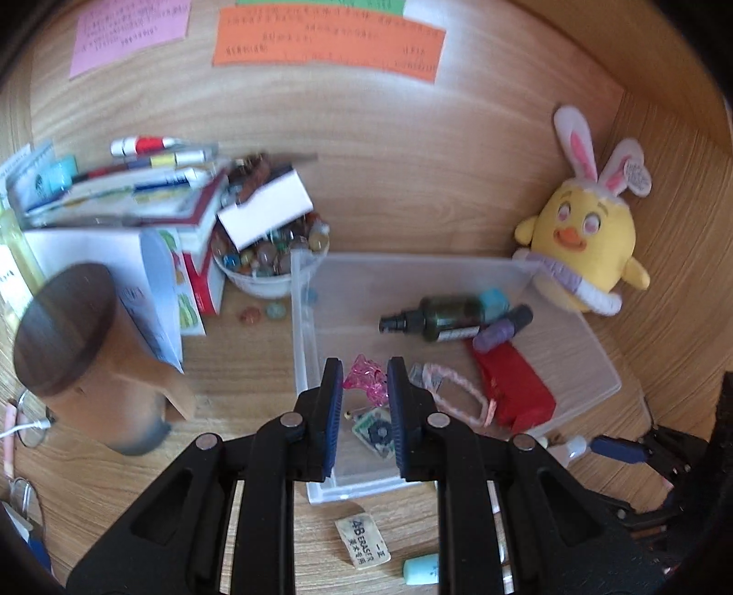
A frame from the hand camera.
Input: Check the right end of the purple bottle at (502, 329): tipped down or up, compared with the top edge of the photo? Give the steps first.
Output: Ends: right (530, 309); left (474, 348)
Result: Up.
